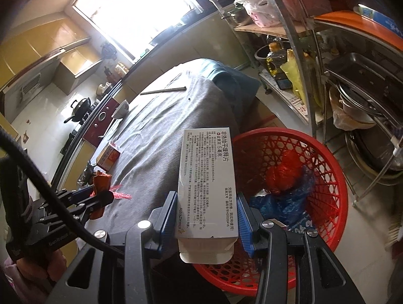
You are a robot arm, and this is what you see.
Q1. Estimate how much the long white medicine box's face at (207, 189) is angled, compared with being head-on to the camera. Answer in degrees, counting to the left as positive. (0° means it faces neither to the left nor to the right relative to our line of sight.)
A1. 5

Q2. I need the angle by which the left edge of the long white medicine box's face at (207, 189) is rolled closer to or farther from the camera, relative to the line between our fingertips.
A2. Farther by 6 deg.

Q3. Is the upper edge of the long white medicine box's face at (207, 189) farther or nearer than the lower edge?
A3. Farther.

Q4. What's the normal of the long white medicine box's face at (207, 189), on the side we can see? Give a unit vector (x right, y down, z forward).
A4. x=-0.11, y=-0.58, z=-0.80

